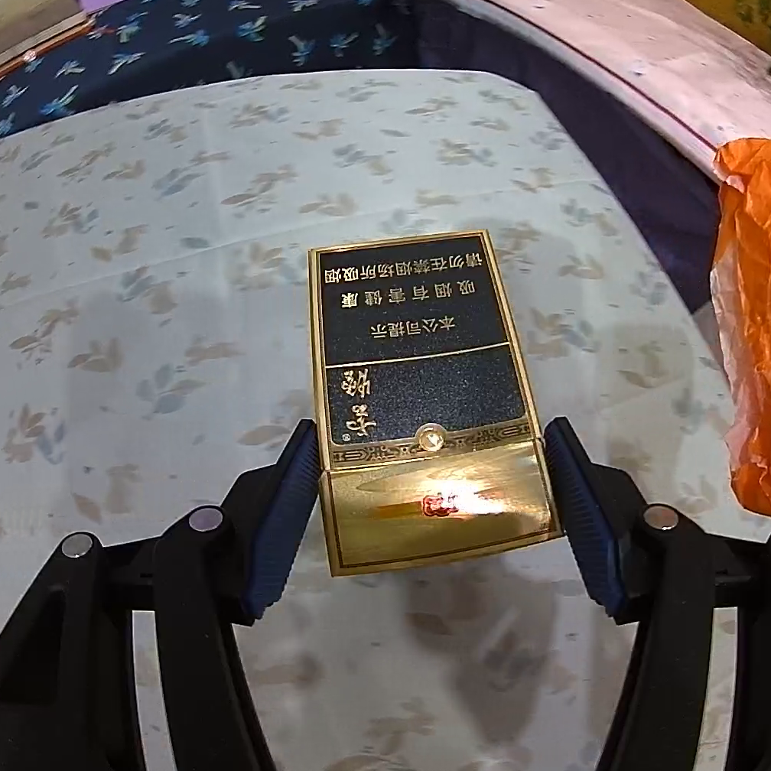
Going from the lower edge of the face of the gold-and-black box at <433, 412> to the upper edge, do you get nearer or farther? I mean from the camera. Farther.
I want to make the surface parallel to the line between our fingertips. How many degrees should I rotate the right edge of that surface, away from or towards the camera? Turn it 1° towards the camera.
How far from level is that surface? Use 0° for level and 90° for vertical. 9°.
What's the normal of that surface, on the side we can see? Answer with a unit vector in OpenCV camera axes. x=-0.05, y=-0.33, z=-0.94
